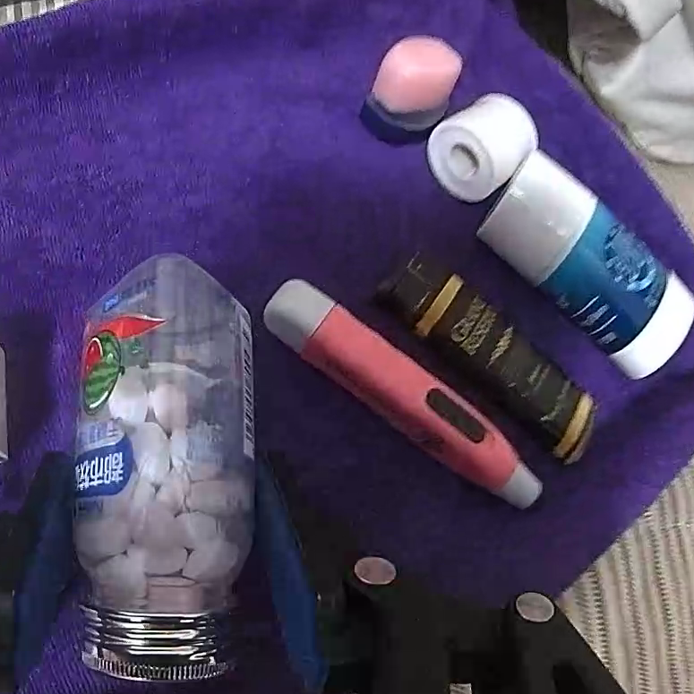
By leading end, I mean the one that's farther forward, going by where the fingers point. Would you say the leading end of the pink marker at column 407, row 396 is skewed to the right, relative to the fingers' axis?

no

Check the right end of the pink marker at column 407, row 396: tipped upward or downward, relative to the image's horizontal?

downward

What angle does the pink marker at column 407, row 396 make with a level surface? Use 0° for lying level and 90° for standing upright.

0 deg

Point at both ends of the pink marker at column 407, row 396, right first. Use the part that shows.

column 537, row 499 and column 272, row 297

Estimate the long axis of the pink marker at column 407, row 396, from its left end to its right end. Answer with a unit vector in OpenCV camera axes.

[0.81, 0.58, 0.02]

